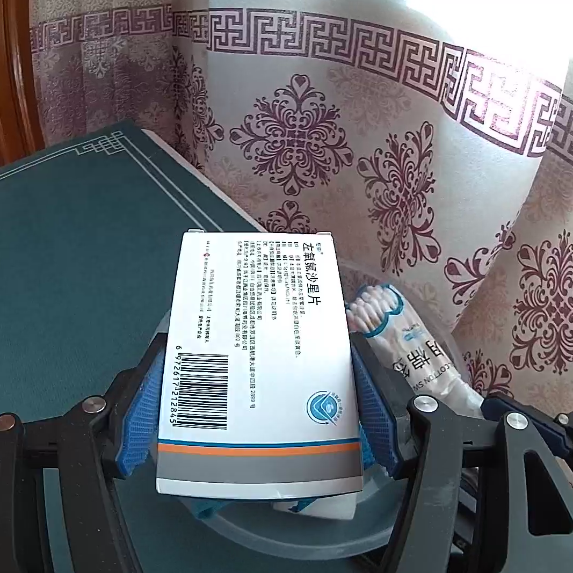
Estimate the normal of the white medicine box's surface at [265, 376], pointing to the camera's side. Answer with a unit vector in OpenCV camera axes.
(0.12, -0.49, -0.86)

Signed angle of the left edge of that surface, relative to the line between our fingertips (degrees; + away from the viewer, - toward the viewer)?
-3

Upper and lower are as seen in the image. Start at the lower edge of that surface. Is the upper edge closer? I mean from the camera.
no

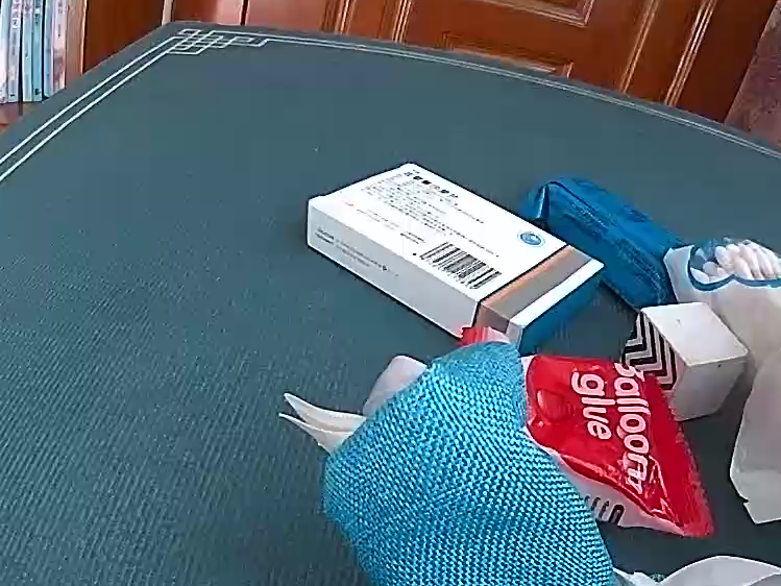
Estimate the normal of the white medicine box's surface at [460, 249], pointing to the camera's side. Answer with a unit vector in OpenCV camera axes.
(0.13, -0.79, -0.60)

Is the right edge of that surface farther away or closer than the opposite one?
farther away

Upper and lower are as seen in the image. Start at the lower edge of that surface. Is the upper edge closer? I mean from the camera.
no

